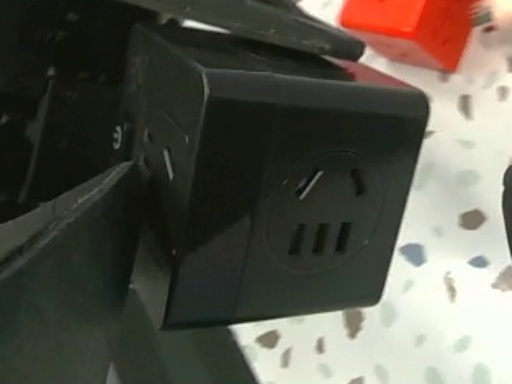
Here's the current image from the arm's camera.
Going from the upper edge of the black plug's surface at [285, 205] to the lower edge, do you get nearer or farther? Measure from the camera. farther
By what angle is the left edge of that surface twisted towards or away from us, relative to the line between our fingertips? towards us by 31°
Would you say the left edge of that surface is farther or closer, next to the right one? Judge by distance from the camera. closer
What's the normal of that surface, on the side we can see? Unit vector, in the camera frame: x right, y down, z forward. [0.42, 0.40, -0.82]
